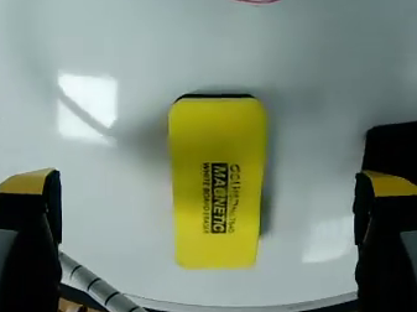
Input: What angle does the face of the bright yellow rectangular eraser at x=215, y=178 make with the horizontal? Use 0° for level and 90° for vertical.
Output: 0 degrees.
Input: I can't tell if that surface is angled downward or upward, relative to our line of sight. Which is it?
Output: Down.
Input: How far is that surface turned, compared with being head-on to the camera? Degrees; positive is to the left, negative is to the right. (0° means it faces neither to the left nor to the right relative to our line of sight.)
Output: -2
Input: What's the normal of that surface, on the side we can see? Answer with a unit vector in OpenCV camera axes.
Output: x=0.01, y=0.35, z=-0.94
